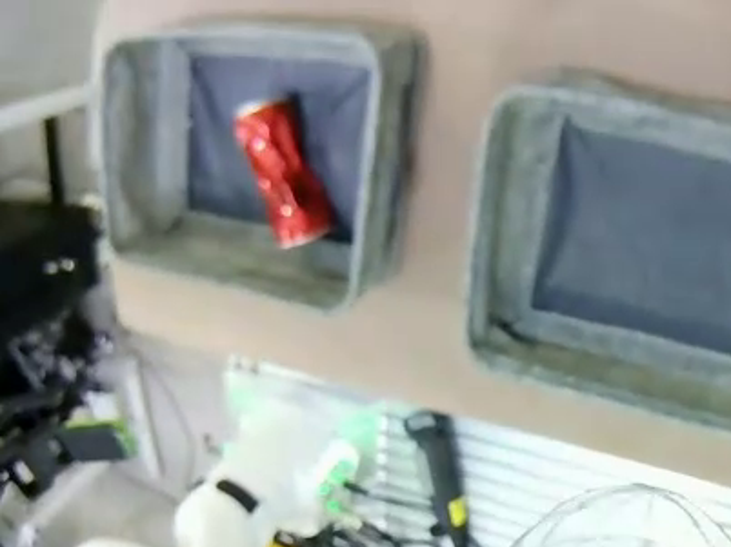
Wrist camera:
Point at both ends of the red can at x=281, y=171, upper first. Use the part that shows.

x=257, y=99 and x=308, y=243

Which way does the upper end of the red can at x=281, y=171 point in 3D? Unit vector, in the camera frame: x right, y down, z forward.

(-0.34, -0.90, -0.27)

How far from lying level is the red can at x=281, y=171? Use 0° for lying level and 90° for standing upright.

4°

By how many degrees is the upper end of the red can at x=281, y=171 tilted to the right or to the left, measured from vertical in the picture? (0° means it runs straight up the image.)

To the left by 20°

